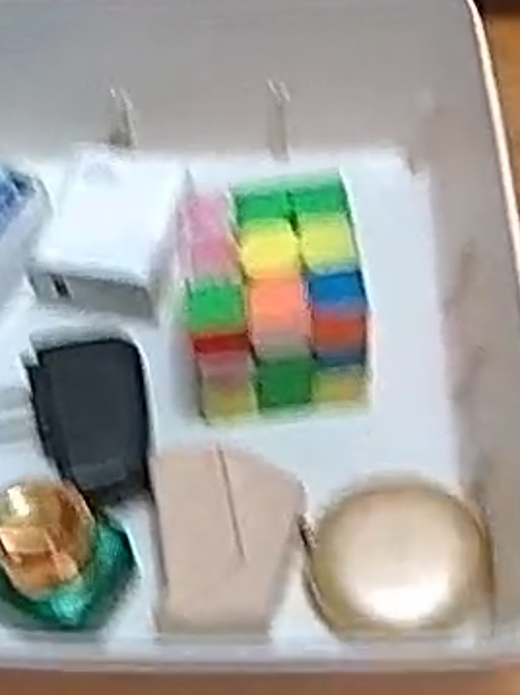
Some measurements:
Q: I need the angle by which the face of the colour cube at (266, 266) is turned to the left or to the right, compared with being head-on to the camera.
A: 5° to the left
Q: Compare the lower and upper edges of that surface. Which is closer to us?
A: the lower edge
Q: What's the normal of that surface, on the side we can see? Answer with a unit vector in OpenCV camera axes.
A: [-0.08, -0.55, -0.83]
